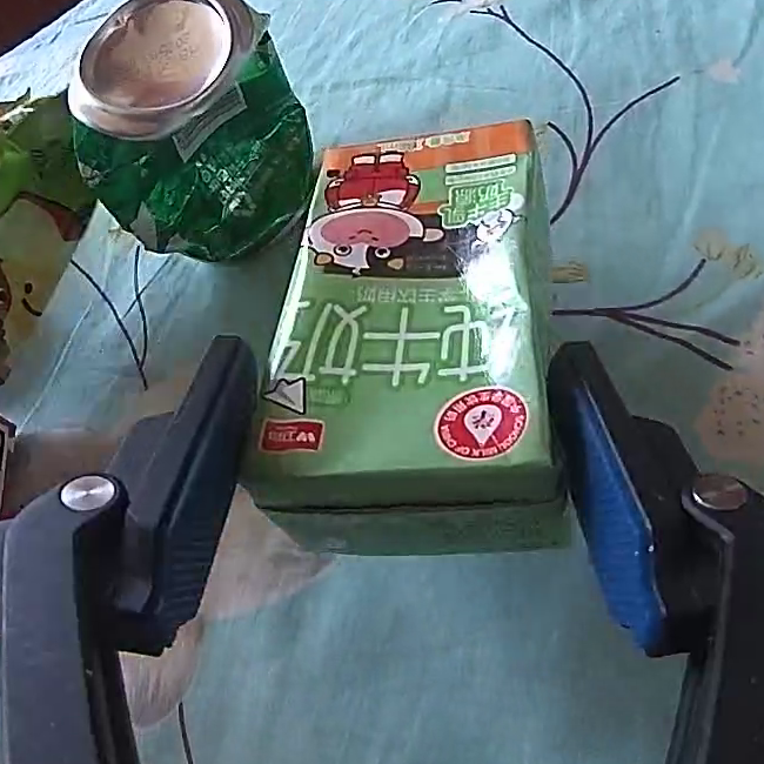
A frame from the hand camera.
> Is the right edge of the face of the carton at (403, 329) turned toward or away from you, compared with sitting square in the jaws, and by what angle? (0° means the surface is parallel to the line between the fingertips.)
13° toward me.
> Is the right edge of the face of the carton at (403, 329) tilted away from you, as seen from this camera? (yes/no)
No.
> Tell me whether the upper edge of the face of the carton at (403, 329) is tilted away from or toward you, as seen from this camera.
Away from me.
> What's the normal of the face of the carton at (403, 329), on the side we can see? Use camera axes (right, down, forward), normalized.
[-0.23, -0.51, -0.83]
